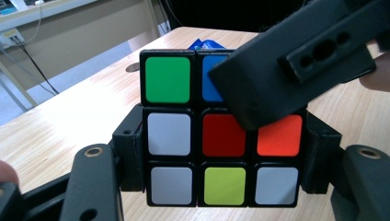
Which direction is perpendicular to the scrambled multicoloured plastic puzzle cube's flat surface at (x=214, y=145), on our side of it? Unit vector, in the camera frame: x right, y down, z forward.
(-0.06, 0.18, -0.98)
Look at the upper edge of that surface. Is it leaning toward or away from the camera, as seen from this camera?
toward the camera
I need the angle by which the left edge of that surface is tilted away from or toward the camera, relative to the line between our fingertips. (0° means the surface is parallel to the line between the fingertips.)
away from the camera by 3 degrees
